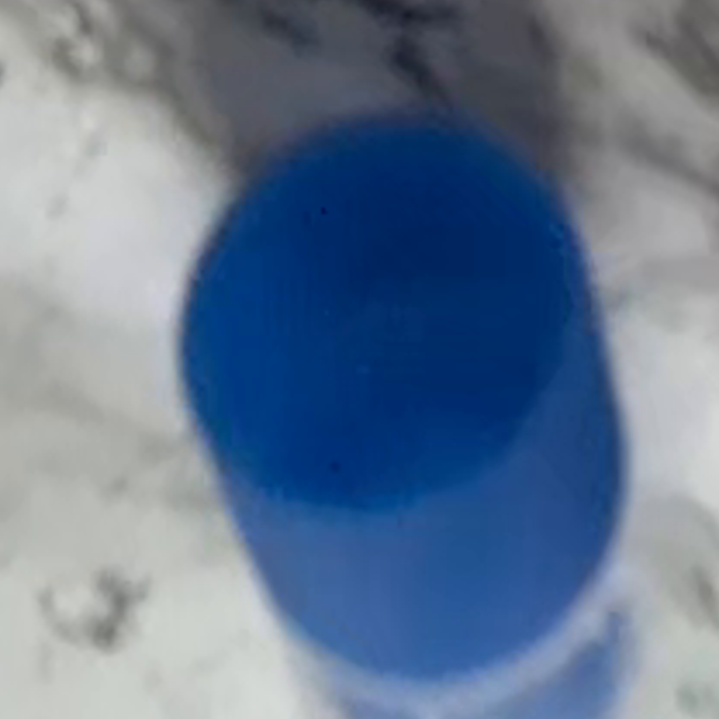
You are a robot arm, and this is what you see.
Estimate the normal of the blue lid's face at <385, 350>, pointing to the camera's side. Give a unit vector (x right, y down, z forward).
(-0.09, -0.41, -0.91)

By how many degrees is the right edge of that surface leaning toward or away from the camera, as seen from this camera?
Toward by 5°.

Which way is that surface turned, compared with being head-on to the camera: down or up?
Up.

